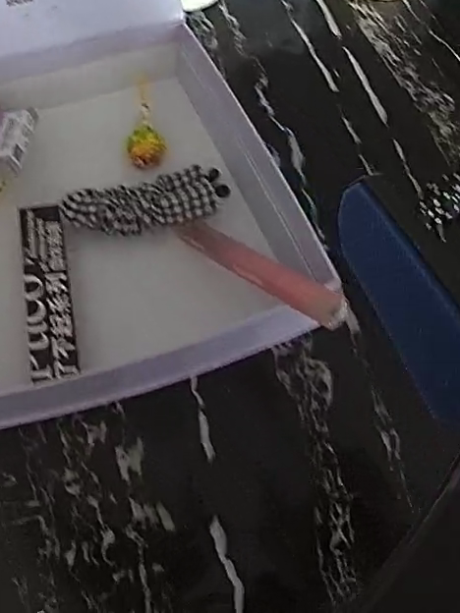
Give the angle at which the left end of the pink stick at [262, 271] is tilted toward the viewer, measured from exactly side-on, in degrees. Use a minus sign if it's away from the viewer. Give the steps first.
Ends: left [178, 222]; right [347, 317]
Axis, right to left (right, down, forward): [-0.57, -0.42, 0.70]
Result: -46
